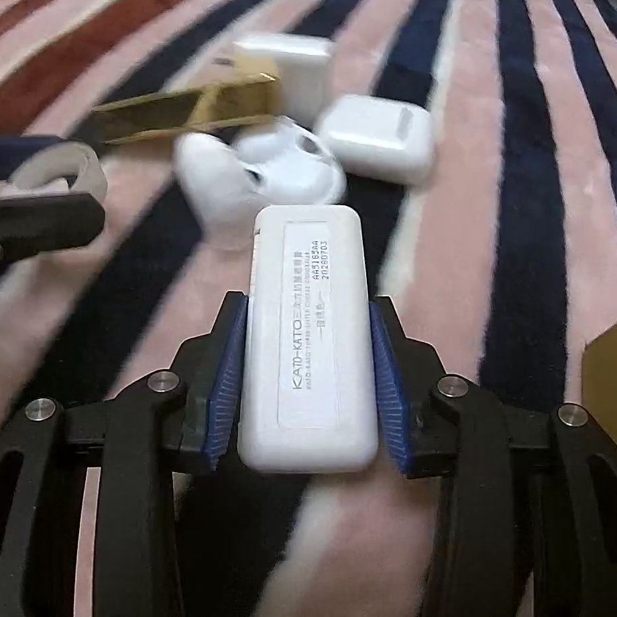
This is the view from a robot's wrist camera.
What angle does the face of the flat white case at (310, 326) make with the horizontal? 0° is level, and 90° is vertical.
7 degrees.

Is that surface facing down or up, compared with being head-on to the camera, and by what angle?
Up by 29 degrees.

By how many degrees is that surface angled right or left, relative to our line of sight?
0 degrees.

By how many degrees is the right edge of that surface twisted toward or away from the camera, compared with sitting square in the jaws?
Toward the camera by 1 degree.

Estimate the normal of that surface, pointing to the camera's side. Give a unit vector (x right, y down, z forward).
(0.00, -0.53, -0.85)

